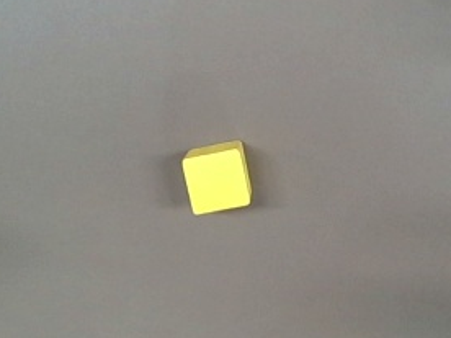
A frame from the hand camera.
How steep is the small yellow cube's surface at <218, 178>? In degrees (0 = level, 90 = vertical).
2 degrees.

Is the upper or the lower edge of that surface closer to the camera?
Upper.

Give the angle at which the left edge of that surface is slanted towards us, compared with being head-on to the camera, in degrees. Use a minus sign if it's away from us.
-5

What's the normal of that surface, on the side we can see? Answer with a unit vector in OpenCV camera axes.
[-0.08, 0.17, -0.98]

